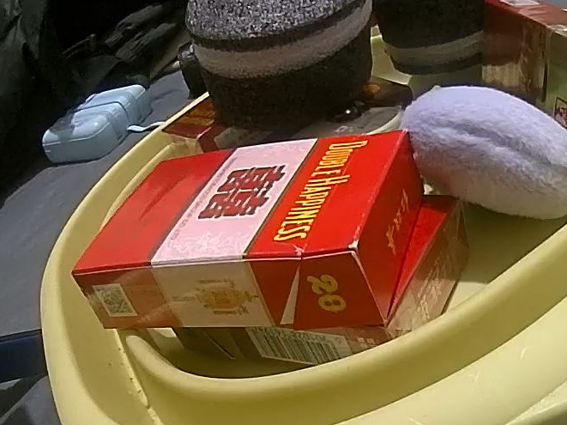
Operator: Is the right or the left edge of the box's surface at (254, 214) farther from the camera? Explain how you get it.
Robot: Normal (right, down, forward): x=-0.29, y=-0.81, z=-0.51
Result: left
